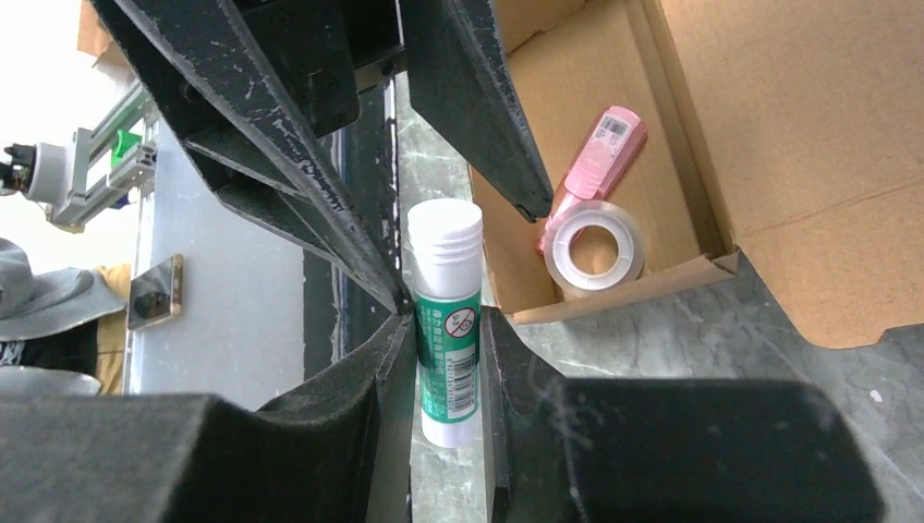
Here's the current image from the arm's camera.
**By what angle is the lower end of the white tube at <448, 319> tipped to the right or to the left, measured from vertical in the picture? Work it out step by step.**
Ends: lower <449, 447>; upper <448, 198>
Result: 0°

